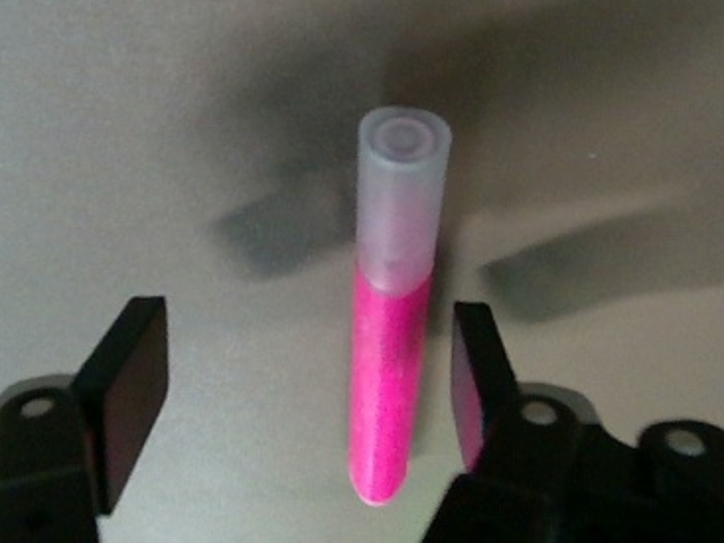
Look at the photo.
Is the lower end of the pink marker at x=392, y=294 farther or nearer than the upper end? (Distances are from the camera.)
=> Farther
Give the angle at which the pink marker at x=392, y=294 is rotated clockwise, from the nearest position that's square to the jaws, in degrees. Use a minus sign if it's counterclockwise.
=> 3
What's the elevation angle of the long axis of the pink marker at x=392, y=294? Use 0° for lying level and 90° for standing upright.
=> 0 deg
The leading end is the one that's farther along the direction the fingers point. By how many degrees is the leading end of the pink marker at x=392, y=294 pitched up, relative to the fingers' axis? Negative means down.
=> -56
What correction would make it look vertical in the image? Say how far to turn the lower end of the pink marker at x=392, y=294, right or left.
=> Turn it right by 5 deg
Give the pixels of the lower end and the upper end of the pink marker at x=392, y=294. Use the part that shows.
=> x=373, y=504 and x=409, y=108
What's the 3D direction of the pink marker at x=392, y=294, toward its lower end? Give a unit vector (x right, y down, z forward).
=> x=-0.03, y=0.60, z=0.80
